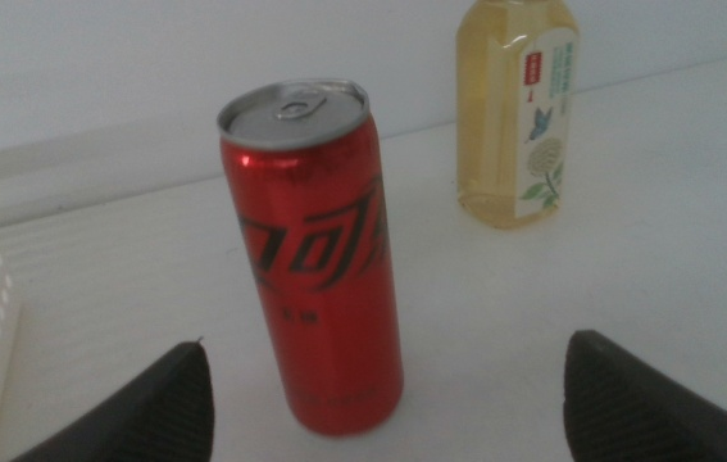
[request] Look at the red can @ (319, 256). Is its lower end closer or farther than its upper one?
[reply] farther
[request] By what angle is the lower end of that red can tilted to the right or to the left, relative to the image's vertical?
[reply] 10° right
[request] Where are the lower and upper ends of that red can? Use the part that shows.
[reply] (350, 433) and (288, 81)
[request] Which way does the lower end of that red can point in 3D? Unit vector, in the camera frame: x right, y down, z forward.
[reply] x=0.09, y=0.81, z=0.57
